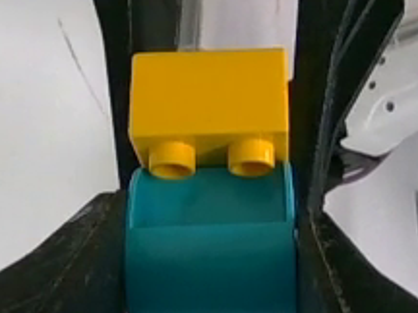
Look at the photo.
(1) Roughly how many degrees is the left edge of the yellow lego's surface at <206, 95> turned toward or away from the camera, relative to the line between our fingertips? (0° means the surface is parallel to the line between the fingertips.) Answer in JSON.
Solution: {"direction": "away", "degrees": 1}
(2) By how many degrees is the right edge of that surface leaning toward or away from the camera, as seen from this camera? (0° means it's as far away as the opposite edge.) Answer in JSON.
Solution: {"direction": "toward", "degrees": 4}
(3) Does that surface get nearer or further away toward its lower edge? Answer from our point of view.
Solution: nearer
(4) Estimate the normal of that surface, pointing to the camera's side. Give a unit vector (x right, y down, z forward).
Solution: x=-0.06, y=-0.41, z=-0.91
